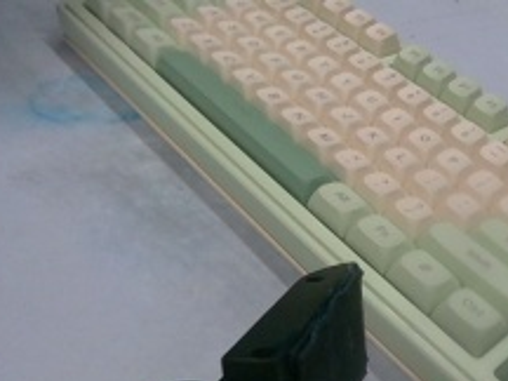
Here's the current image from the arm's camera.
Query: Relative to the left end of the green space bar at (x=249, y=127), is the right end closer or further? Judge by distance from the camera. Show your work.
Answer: Ends: right (x=322, y=191); left (x=163, y=52)
Axis, left to right (right, down, forward): [0.51, 0.52, -0.69]
Result: closer
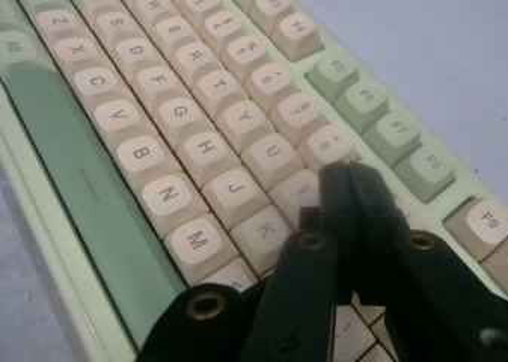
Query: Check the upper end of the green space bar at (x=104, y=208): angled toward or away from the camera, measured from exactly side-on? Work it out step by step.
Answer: Ends: upper (x=27, y=70); lower (x=170, y=325)
Axis, lower to upper (right, down, forward): [-0.55, -0.73, 0.41]
Result: away
